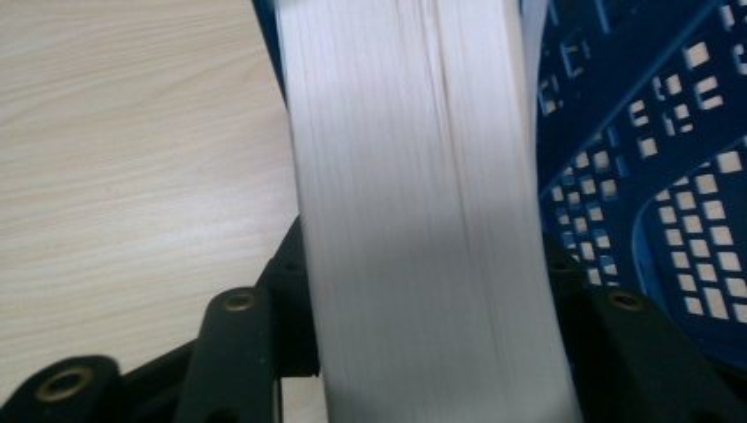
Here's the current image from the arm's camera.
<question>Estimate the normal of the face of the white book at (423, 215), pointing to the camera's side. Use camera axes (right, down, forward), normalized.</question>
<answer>[0.02, -0.07, -1.00]</answer>
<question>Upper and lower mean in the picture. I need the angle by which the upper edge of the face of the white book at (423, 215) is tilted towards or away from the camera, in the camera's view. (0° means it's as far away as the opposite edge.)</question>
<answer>3 degrees away</answer>
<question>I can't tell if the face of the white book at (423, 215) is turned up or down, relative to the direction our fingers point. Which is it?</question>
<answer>up</answer>
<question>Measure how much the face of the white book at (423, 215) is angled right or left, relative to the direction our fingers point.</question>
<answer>1 degree right</answer>
